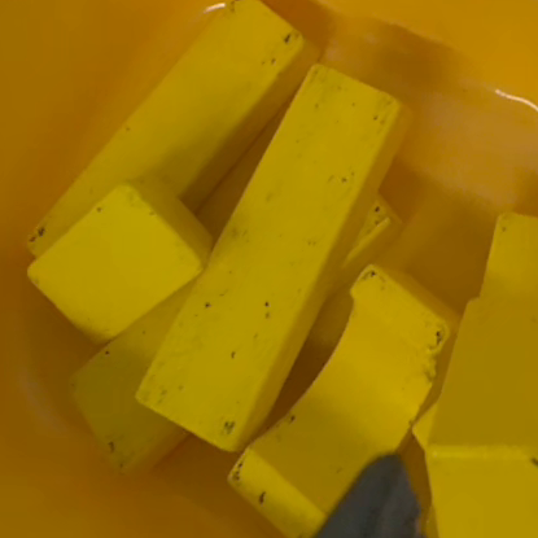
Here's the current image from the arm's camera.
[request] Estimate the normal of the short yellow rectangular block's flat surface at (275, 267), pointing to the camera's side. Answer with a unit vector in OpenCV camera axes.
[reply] [-0.38, -0.12, -0.92]
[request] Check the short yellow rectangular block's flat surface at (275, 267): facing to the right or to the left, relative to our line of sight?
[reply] To the left
